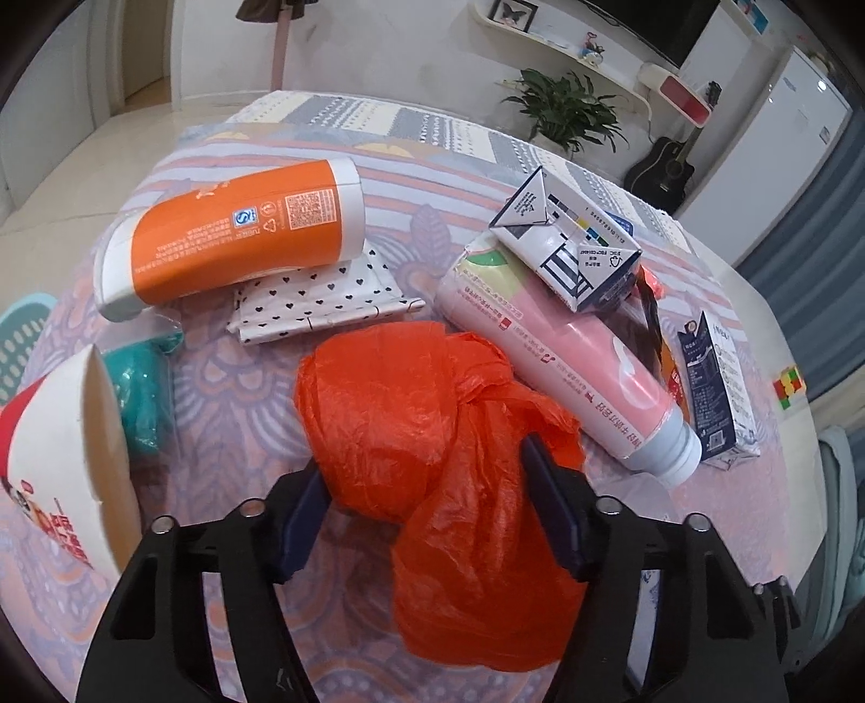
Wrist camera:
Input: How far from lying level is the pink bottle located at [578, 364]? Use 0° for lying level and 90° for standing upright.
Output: 4 degrees.
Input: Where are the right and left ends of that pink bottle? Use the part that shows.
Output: [688, 477] and [456, 261]
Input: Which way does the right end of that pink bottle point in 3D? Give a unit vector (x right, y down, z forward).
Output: (0.77, 0.64, -0.05)
